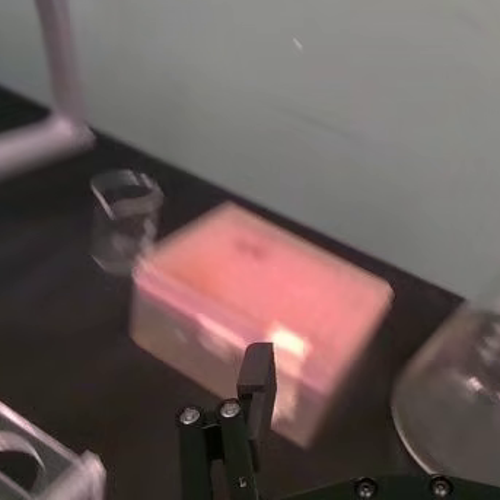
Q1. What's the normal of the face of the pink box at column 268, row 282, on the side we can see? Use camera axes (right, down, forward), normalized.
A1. x=0.17, y=-0.76, z=-0.63

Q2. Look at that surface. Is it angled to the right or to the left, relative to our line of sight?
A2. To the right.

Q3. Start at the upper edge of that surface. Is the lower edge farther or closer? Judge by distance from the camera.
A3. Closer.

